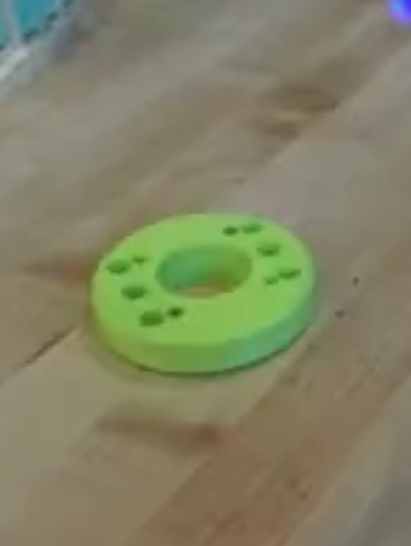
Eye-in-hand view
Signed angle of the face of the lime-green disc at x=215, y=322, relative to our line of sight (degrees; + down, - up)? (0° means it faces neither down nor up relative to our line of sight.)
-50
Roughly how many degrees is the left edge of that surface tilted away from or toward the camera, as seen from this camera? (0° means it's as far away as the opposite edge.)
away from the camera by 9°
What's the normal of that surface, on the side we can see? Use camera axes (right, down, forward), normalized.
(-0.11, -0.79, -0.61)
